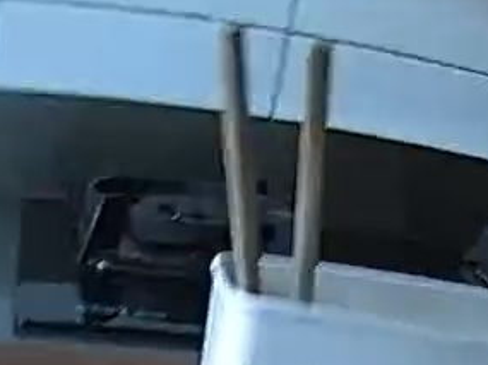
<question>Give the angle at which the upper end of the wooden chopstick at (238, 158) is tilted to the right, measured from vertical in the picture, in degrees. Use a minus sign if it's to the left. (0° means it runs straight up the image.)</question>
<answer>-4</answer>
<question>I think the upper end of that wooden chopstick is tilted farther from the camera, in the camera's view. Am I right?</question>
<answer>no</answer>
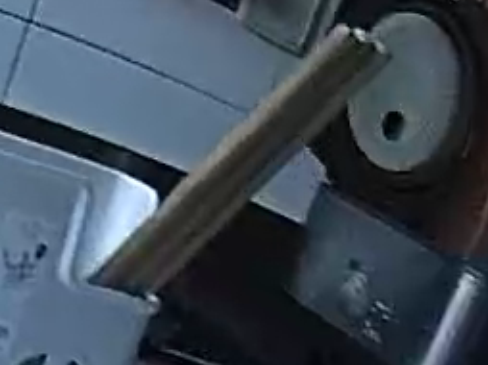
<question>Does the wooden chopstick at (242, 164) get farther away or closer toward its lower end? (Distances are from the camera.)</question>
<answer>farther away</answer>
